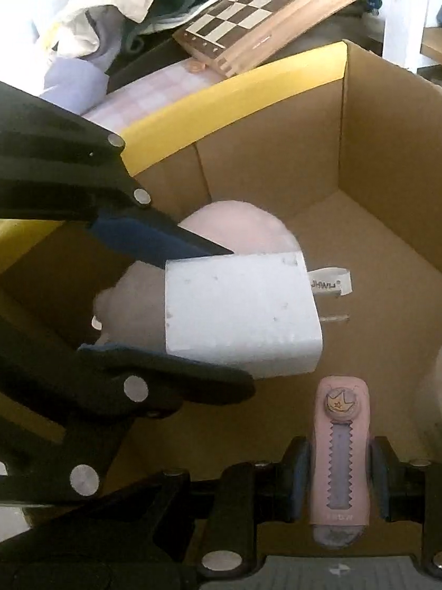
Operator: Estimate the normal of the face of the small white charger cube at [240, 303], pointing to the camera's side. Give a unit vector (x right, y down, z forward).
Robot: [-0.04, -0.54, -0.84]
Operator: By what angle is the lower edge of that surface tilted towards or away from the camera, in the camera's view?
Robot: Towards by 32 degrees
